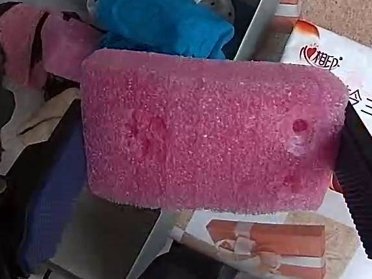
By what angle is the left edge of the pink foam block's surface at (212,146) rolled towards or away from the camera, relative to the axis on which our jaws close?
1 degree away from the camera
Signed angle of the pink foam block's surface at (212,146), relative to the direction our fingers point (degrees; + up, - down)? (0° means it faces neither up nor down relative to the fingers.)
10
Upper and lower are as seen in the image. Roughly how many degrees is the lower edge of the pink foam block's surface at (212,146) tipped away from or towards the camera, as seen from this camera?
25 degrees away from the camera
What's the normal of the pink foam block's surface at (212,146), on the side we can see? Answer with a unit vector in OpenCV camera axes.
(-0.08, 0.41, -0.91)
